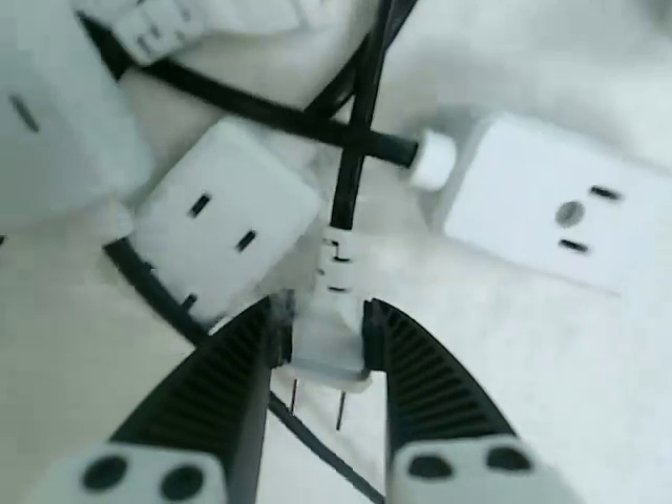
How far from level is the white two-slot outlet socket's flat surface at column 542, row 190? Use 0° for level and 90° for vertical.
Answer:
4 deg
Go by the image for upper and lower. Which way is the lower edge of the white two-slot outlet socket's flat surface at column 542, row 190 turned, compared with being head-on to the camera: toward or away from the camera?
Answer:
Away from the camera
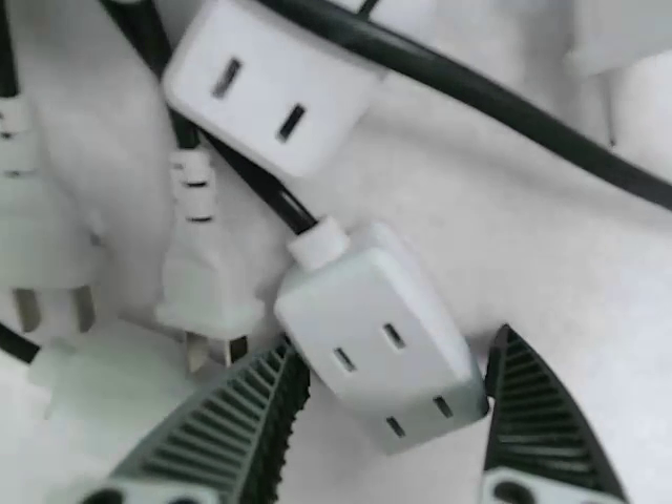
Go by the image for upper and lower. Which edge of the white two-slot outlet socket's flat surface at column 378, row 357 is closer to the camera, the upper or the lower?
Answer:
The upper edge
